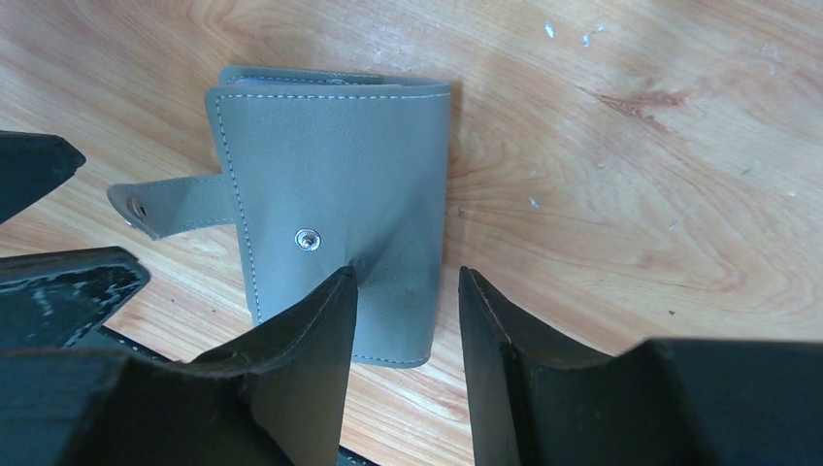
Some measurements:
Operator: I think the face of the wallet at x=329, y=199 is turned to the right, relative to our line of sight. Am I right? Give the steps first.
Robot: Normal (right, down, forward): x=-0.08, y=0.45, z=-0.89
Result: no
